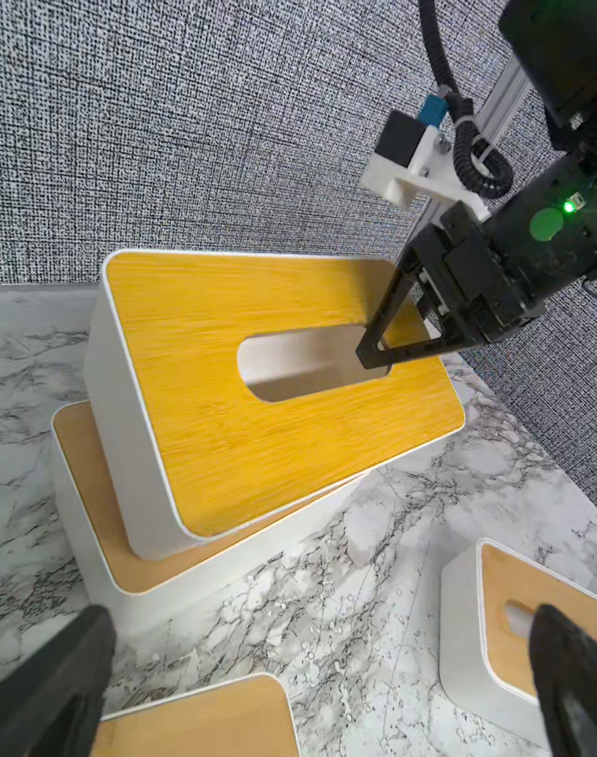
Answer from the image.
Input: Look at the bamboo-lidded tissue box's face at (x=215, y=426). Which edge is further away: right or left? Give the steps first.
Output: Normal (right, down, forward): (0.53, -0.34, -0.78)
Result: right
